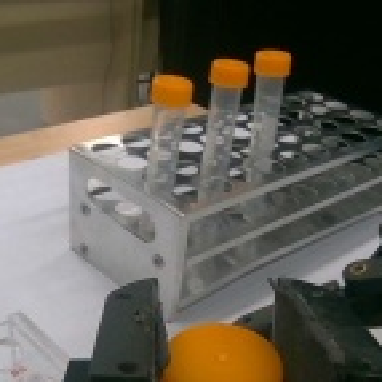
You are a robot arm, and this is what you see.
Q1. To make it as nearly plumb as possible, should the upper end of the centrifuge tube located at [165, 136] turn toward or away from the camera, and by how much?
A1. Turn it away from the camera by 1 deg

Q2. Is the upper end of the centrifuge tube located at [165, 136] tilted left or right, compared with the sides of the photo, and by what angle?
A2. Right by 8 deg

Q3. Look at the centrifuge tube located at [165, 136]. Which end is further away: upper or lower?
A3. Lower

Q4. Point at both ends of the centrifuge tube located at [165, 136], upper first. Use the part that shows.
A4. [174, 75] and [157, 194]

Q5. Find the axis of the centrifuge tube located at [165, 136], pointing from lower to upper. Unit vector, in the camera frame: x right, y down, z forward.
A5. (0.16, -0.88, -0.45)

